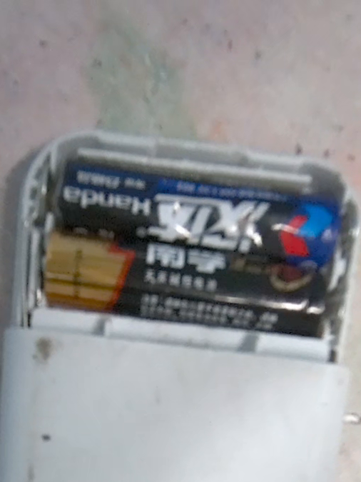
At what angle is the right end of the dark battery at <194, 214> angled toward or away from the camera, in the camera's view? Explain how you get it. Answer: Ends: right <338, 238>; left <55, 192>
Axis, left to right (right, down, forward): (0.99, 0.16, 0.02)
Result: Away from the camera by 2 deg.
